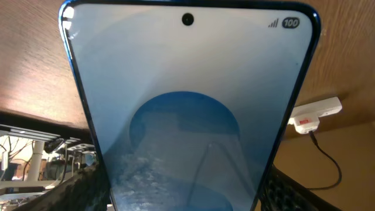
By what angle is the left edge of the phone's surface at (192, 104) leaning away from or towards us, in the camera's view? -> Away from us by 2°
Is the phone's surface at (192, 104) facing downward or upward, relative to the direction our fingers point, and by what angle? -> Downward by 4°
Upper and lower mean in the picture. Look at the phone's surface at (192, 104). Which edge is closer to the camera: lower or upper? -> The upper edge
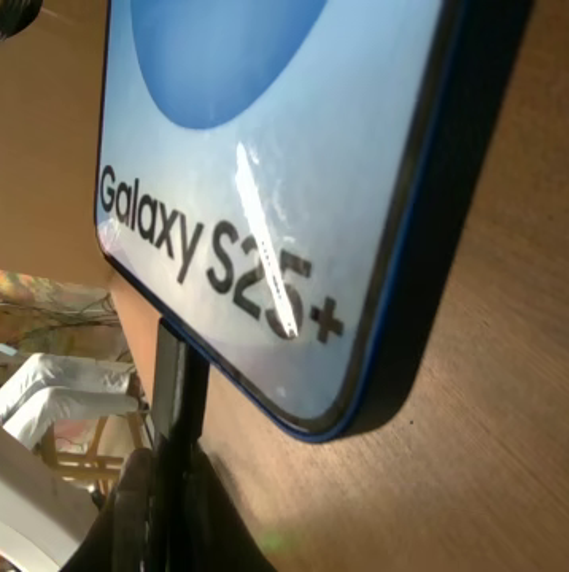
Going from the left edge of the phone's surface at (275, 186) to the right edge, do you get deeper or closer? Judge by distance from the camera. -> Closer
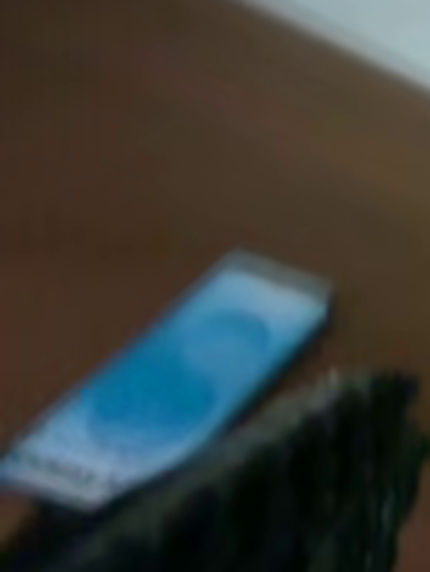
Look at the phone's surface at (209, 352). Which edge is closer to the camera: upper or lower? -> The lower edge
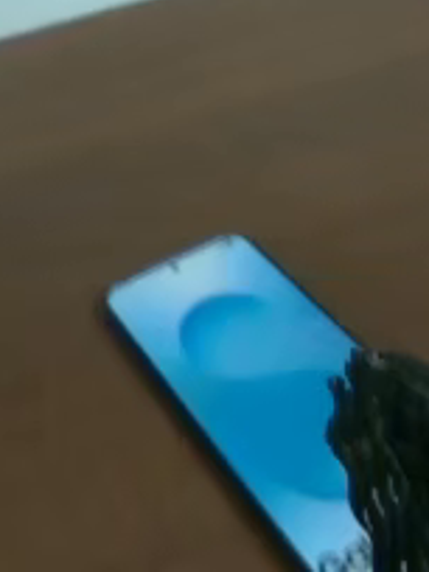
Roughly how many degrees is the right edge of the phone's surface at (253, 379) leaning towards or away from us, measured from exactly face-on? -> Towards us by 1°
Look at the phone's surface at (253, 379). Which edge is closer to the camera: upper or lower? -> The lower edge
